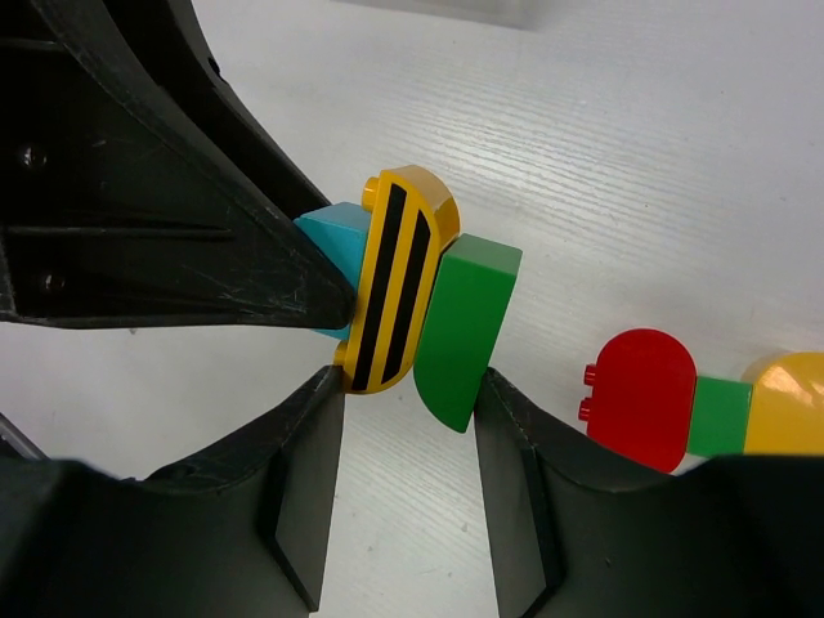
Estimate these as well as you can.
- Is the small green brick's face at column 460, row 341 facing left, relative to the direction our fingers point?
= yes
